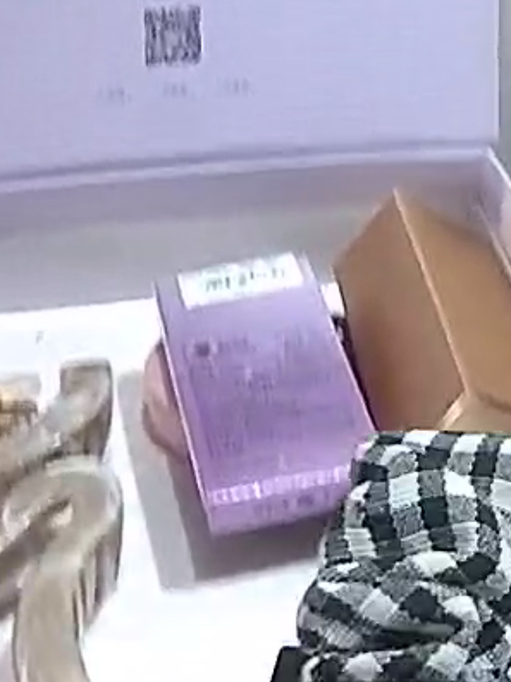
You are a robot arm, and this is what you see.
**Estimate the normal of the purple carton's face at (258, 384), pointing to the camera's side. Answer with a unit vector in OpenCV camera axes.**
(-0.04, -0.71, -0.70)

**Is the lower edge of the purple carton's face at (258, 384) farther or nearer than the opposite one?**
Nearer.

